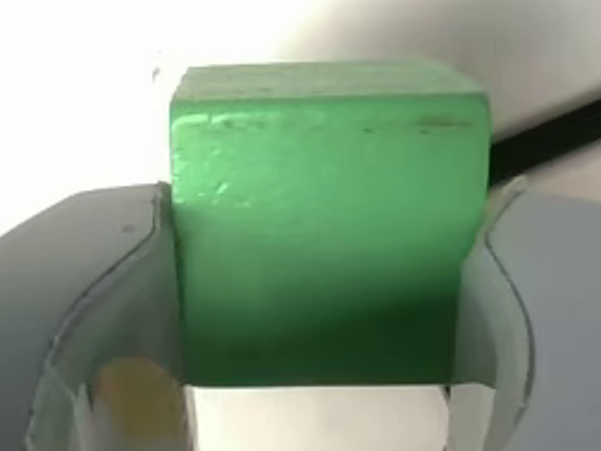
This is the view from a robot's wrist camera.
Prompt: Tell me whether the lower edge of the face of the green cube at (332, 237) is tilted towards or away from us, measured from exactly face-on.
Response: Away

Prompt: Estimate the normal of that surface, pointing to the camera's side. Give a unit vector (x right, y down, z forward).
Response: x=-0.01, y=0.26, z=-0.96

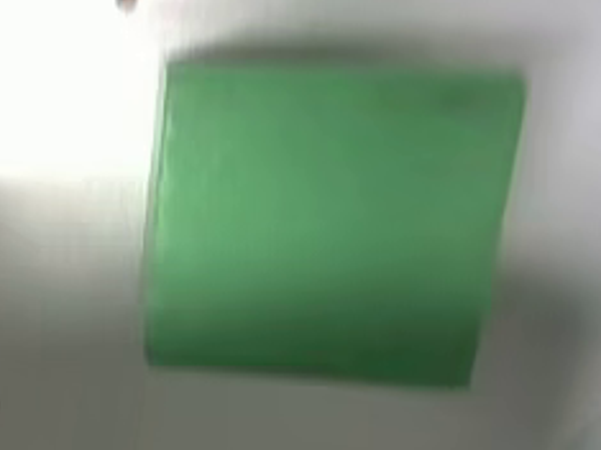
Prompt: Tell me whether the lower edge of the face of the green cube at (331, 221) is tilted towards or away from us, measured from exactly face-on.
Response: Away

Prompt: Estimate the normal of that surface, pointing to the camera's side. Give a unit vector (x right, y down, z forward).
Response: x=0.08, y=0.18, z=-0.98

